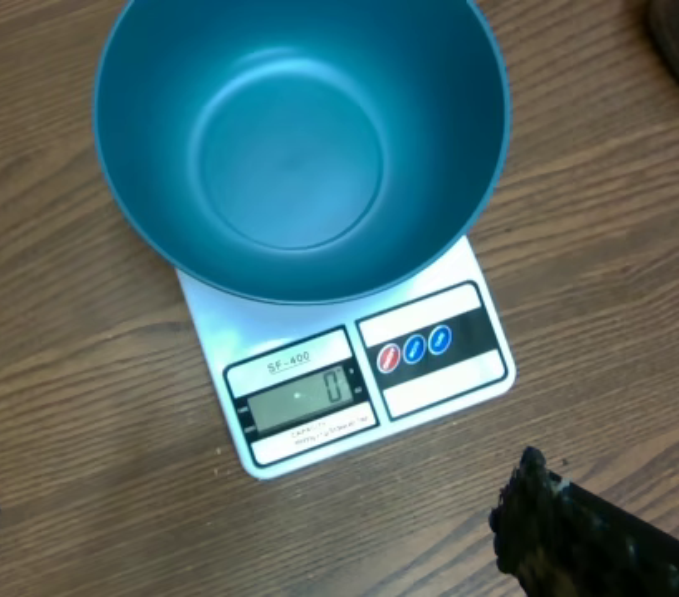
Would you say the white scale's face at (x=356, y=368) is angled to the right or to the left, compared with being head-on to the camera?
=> Right.
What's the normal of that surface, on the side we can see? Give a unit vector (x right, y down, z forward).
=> (0.18, -0.06, -0.98)
